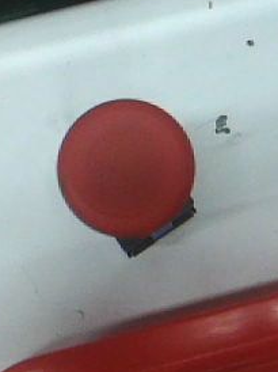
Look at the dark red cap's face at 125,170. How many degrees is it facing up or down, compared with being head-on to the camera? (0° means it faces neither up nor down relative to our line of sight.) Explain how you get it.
Normal (right, down, forward): (-0.05, -0.20, -0.98)
Result: 13 degrees up

